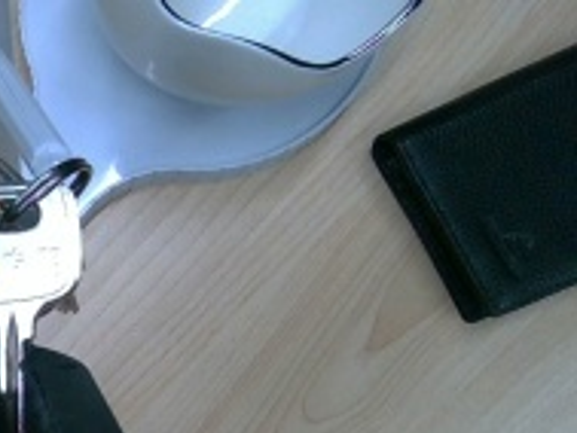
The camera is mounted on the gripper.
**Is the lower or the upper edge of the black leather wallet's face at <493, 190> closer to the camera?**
Lower

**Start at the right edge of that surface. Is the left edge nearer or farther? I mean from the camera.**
Nearer

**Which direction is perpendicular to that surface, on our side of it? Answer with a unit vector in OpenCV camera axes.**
[0.34, -0.29, -0.89]

